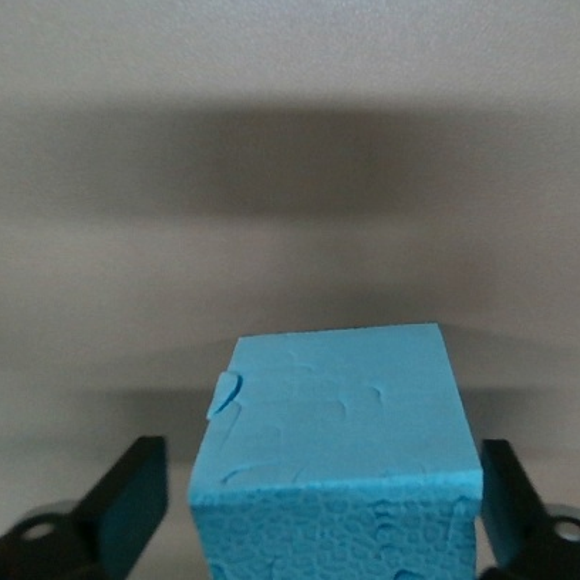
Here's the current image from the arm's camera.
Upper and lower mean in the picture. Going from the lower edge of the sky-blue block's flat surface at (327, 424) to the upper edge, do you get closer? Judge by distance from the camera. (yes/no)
no
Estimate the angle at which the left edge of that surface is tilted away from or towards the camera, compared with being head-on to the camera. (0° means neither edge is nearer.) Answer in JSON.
{"direction": "away", "degrees": 7}
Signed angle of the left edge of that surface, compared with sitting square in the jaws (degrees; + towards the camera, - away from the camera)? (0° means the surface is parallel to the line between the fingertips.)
-2
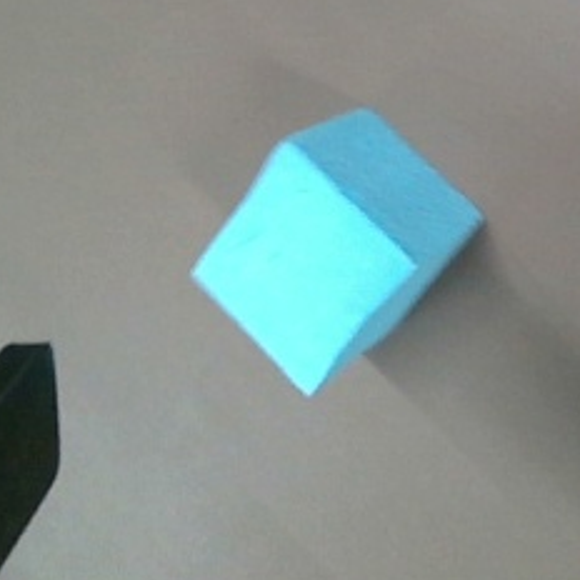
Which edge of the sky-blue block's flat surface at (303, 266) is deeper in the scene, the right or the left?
left
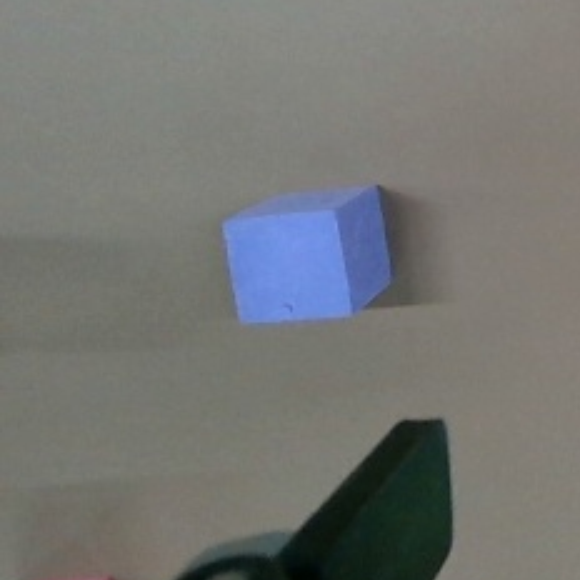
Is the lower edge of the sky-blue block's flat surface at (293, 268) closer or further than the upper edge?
further
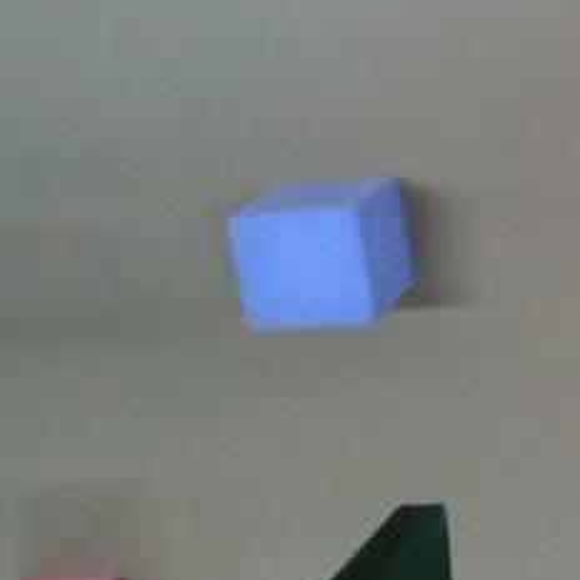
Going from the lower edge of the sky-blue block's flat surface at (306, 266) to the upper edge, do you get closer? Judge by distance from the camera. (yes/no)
yes
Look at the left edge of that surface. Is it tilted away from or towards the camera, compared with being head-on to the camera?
away
